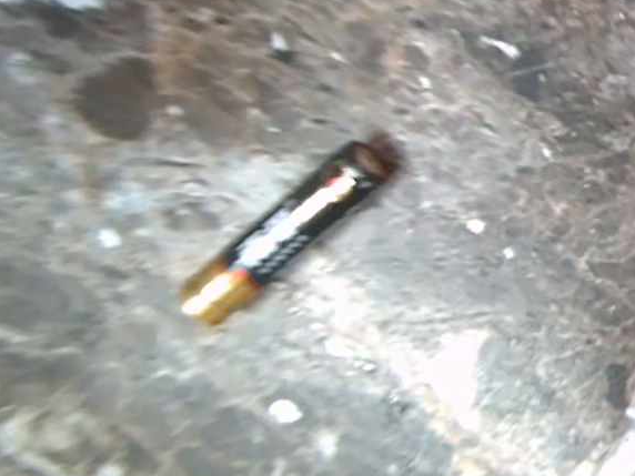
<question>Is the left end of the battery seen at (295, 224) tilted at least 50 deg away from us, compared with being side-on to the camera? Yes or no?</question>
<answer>no</answer>
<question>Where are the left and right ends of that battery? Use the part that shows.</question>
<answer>(188, 318) and (390, 141)</answer>
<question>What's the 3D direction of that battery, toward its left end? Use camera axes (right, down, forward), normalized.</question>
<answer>x=-0.68, y=0.61, z=0.41</answer>
